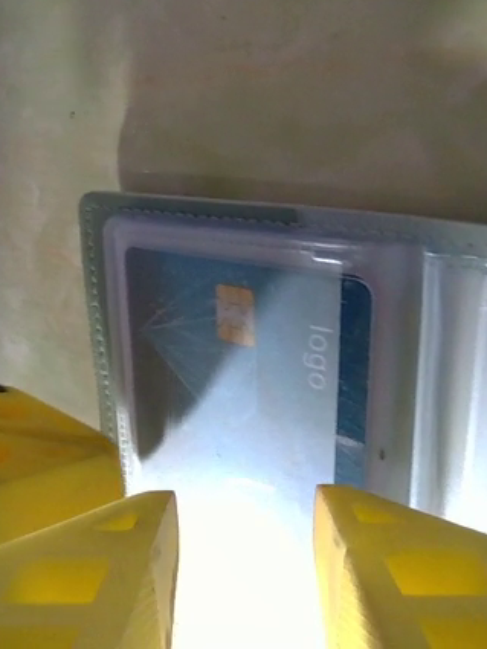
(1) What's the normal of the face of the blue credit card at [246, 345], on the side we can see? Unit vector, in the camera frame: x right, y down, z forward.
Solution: [-0.59, 0.29, -0.76]
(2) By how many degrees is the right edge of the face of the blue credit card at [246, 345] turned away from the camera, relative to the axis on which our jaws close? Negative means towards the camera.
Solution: -36
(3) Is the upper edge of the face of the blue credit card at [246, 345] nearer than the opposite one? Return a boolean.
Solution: True
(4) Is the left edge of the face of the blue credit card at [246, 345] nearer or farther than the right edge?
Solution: Farther
